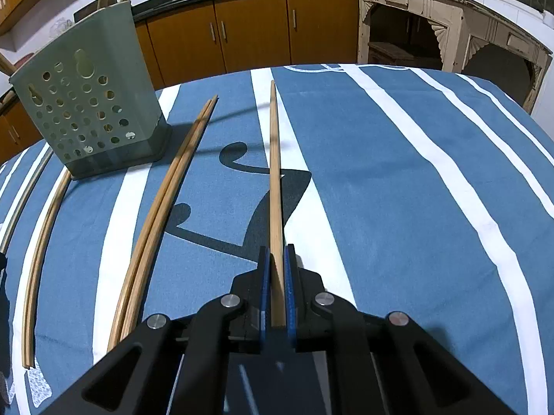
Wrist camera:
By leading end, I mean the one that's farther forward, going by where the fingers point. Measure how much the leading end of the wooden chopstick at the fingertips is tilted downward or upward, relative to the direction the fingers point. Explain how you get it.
Ends: upper (273, 80); lower (278, 326)
Axis, lower to upper (right, down, forward): (-0.02, -0.78, 0.62)
Fingers: (0.00, -0.31, 0.95)
Result: Up by 33°
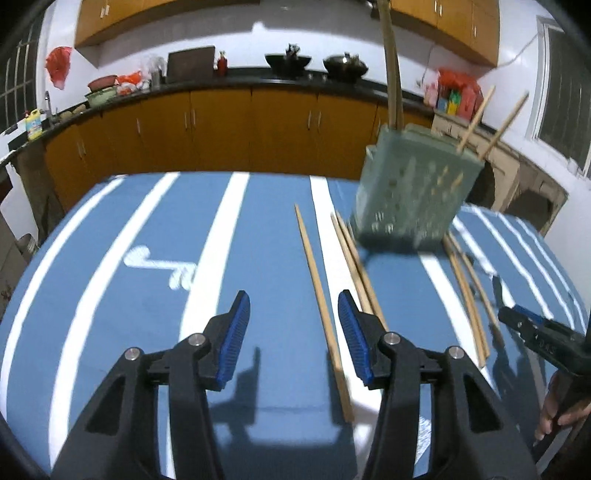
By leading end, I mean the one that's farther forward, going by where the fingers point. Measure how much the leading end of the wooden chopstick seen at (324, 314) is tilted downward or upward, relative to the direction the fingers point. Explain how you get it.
Ends: upper (296, 204); lower (350, 422)
Axis, lower to upper (right, down, forward): (-0.14, -0.67, 0.73)
Fingers: (-0.01, -0.26, 0.97)
Result: Up by 28°
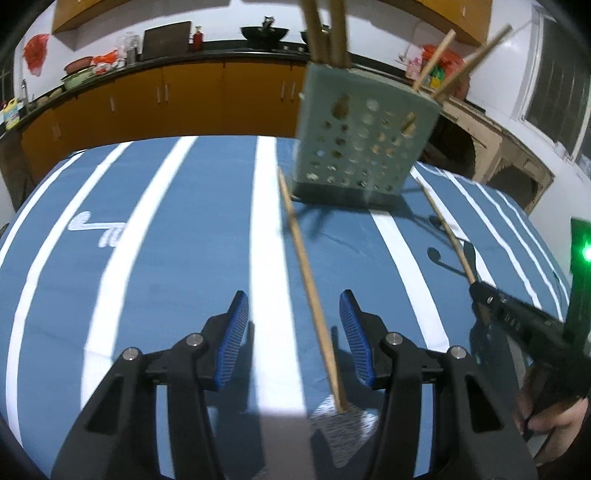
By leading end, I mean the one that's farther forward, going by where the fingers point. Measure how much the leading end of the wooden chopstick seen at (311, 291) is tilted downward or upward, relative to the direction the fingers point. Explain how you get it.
Ends: upper (278, 168); lower (342, 412)
Axis, lower to upper (right, down, forward): (-0.19, -0.74, 0.64)
Fingers: (-0.01, -0.26, 0.97)
Result: Up by 34°
